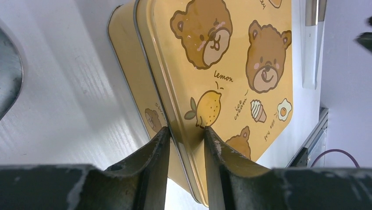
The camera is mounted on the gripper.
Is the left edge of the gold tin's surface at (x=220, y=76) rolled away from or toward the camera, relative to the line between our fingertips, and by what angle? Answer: 39° toward
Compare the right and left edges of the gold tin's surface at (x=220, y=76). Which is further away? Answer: right
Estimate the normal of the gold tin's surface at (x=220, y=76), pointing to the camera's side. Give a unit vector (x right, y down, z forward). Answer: (0.62, 0.14, -0.77)
